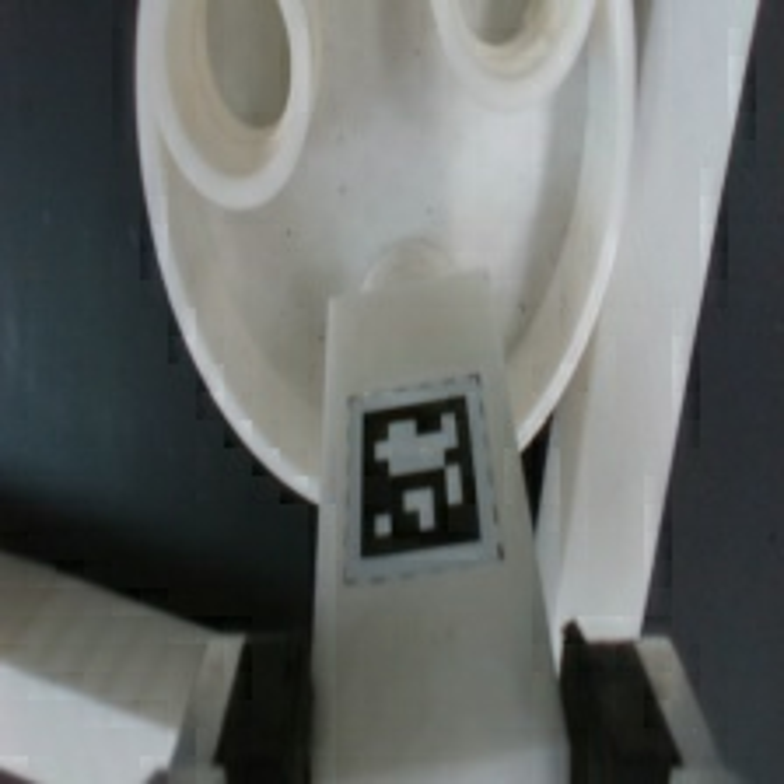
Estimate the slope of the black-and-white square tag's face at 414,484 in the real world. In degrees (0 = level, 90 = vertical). 60°
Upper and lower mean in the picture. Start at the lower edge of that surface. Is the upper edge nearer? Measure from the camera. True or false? false
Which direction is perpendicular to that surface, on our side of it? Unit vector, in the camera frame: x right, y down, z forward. (-0.13, -0.68, -0.72)
